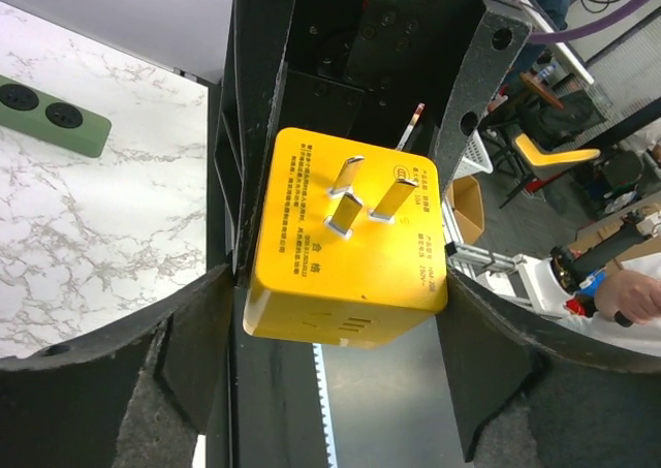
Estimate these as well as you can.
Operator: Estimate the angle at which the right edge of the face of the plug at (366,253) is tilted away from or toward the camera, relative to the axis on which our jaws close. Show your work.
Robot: Normal (right, down, forward): [0.25, -0.43, -0.87]
Line between the fingertips: [1.00, -0.01, -0.02]
Result: away by 16°
